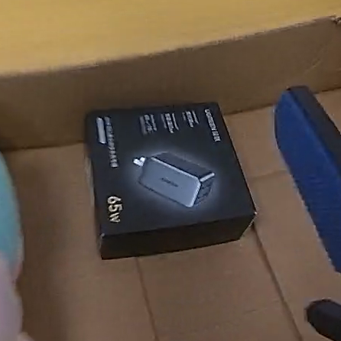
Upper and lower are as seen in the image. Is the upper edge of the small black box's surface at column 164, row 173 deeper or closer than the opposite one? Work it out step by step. Normal (right, down, forward): (0.15, -0.49, -0.86)
Result: Deeper.
